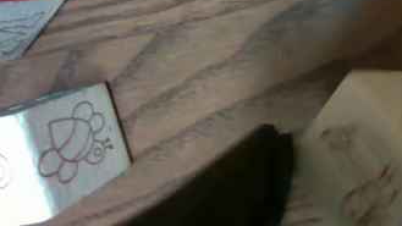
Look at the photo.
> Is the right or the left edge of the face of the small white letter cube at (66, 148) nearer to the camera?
the left edge
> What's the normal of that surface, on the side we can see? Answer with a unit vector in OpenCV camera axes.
x=0.77, y=-0.19, z=-0.60
